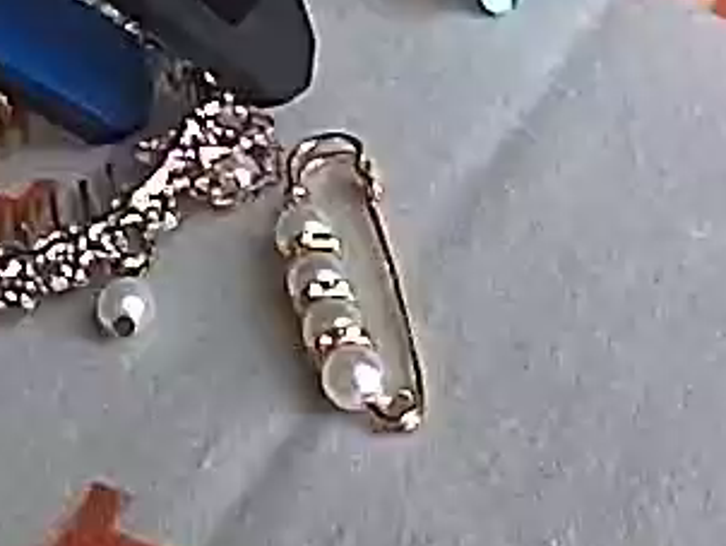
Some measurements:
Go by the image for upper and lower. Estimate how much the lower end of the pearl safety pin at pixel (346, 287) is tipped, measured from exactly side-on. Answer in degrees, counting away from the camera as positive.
-49
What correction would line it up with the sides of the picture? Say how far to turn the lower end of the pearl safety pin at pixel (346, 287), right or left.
Turn it 15° left.
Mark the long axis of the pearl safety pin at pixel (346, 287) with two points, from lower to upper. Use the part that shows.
(386, 438) and (306, 137)
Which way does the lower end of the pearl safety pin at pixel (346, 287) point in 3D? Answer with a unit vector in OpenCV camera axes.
[0.18, 0.64, -0.75]
